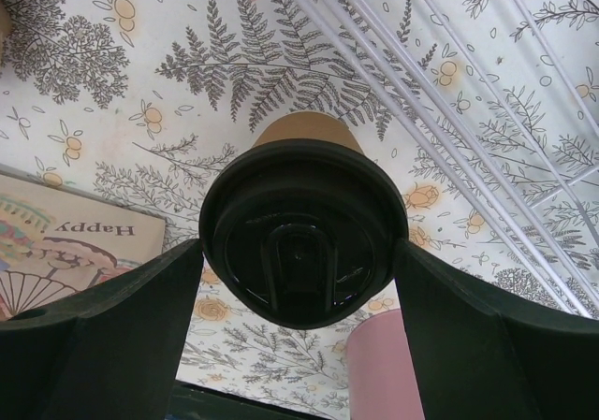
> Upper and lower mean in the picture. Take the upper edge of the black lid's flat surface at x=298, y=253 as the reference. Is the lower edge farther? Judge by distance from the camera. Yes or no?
yes
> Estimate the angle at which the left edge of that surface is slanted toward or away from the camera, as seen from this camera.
6 degrees away from the camera
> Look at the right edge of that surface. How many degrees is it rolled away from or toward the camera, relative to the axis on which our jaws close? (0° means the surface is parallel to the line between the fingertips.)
5 degrees toward the camera
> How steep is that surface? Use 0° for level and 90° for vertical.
2 degrees
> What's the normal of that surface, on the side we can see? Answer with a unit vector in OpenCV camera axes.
[-0.09, 0.52, -0.85]
